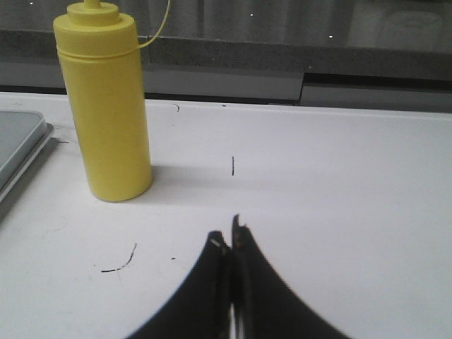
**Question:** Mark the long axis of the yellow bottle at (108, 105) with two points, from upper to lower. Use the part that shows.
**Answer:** (92, 0) and (122, 200)

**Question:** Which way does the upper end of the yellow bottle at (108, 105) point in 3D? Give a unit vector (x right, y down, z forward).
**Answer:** x=0.06, y=-0.81, z=-0.58

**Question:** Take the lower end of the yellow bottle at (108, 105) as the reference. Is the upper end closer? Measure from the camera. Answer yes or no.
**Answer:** yes

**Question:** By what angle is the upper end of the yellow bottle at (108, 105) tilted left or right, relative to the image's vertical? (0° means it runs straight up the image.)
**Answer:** left by 9°

